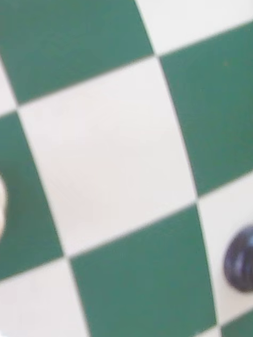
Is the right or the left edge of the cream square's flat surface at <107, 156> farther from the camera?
the right edge

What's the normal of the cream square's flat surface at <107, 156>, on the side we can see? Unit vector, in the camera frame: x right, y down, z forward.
[0.33, 0.14, -0.93]

